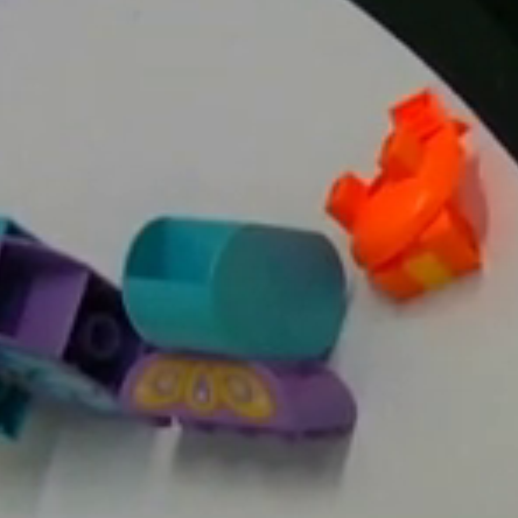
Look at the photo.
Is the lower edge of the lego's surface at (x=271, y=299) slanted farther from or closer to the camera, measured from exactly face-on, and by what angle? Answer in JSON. {"direction": "farther", "degrees": 4}
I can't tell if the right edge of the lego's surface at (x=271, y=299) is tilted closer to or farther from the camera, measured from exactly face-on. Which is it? Farther
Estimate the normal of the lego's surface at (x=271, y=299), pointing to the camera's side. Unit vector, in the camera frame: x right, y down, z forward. x=0.79, y=0.03, z=-0.61
